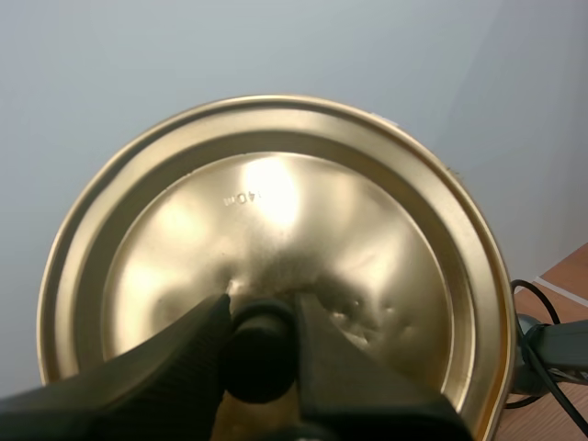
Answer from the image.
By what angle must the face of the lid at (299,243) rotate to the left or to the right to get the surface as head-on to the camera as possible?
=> Turn it right by 2°.
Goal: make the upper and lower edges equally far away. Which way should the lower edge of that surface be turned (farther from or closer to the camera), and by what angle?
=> Turn it closer to the camera by 4°.
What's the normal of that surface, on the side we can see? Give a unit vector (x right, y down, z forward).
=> (-0.05, 0.00, -1.00)
